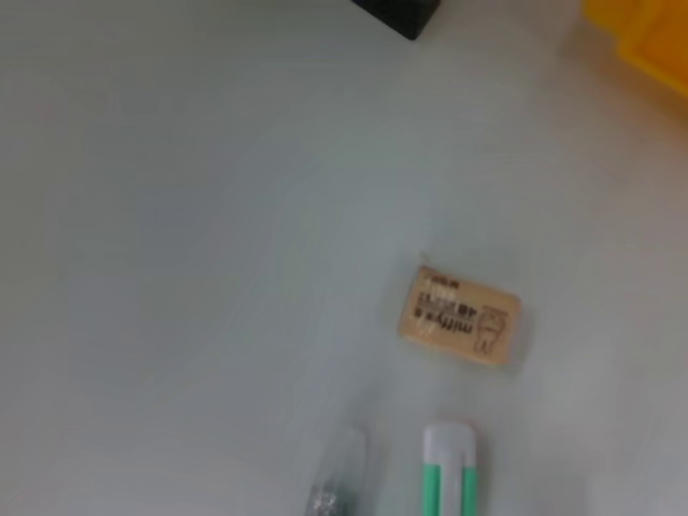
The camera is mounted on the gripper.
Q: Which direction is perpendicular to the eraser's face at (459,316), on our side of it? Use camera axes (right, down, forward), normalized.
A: (-0.04, -0.10, -0.99)
